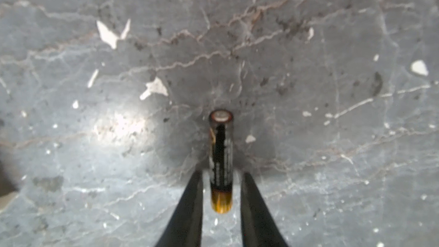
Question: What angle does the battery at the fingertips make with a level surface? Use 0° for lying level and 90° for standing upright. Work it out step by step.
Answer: Ends: upper [221, 109]; lower [220, 213]
Axis, lower to upper (right, down, forward): [0.01, -0.87, -0.50]
Up: [0.06, 0.55, -0.83]
Result: 4°

